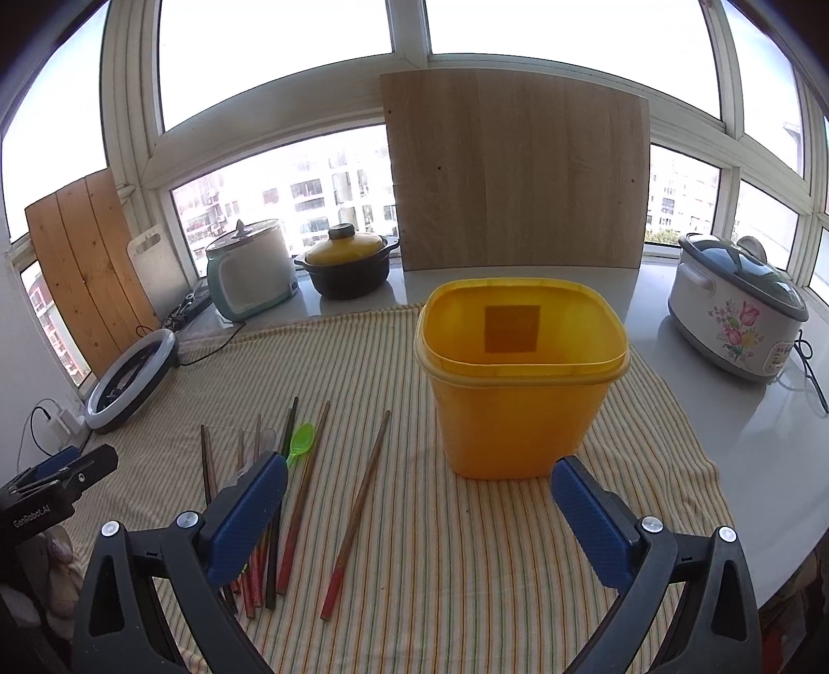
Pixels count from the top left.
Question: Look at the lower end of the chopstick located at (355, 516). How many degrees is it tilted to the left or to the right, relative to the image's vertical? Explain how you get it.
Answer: Ends: lower (324, 619); upper (389, 410)
Result: To the left by 17 degrees

